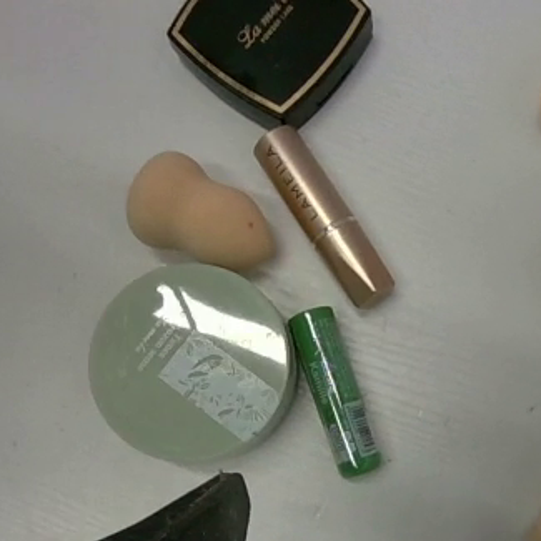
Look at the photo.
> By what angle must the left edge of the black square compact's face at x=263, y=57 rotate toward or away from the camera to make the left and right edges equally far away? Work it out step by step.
Normal (right, down, forward): [-0.15, -0.22, -0.96]
Result: turn it toward the camera by 10 degrees
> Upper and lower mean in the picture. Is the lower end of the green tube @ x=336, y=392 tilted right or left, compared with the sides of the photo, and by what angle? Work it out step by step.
Ends: lower x=365, y=473; upper x=306, y=311
Result: right by 20 degrees
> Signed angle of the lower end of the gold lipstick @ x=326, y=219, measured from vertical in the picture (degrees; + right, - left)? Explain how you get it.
Ends: lower x=381, y=300; upper x=267, y=133
Result: 34
